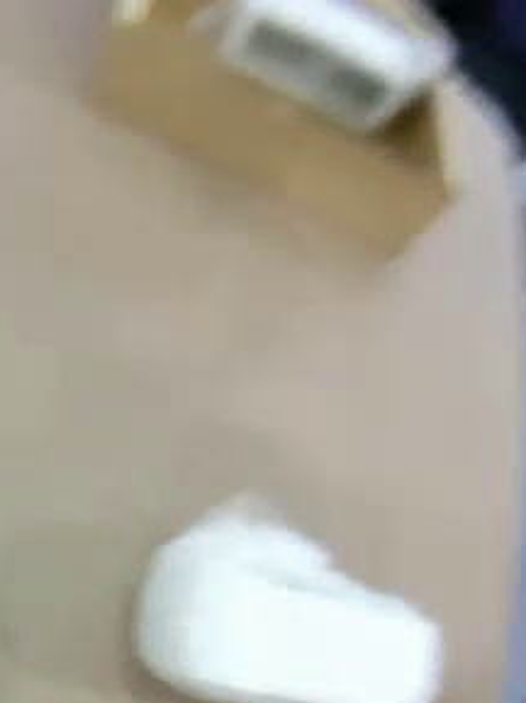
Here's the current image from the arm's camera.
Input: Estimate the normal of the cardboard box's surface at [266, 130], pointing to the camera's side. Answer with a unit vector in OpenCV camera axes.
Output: (-0.17, 0.80, -0.57)
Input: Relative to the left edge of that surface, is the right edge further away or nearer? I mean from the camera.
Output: Nearer.
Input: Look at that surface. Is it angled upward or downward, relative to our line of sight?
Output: Down.
